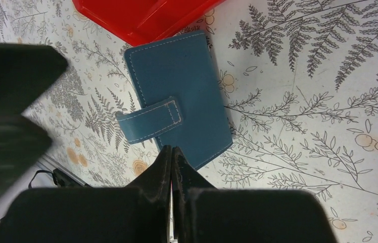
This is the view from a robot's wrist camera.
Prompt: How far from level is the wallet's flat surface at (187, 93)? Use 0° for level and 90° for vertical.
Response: 73 deg

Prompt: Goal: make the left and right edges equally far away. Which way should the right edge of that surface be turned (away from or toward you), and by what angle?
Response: Turn it toward me by 36 deg

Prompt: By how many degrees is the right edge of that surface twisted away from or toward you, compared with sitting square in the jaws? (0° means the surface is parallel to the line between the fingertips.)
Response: Away from me by 33 deg

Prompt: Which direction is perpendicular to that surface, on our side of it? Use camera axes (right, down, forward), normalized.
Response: x=0.60, y=0.03, z=-0.80

